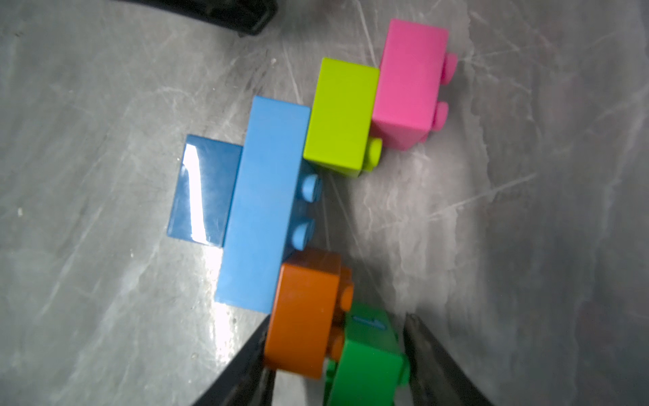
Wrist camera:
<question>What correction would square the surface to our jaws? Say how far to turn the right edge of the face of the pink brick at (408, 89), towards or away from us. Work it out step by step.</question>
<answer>Normal (right, down, forward): (-0.10, -0.02, -0.99)
Line between the fingertips: (1.00, 0.01, -0.05)
Result: turn it away from us by 3 degrees</answer>
